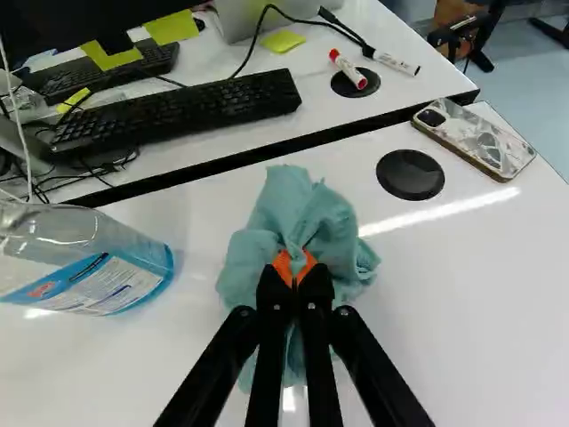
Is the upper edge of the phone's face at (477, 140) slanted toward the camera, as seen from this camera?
no
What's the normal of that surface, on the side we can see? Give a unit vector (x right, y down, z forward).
(-0.13, -0.47, -0.87)
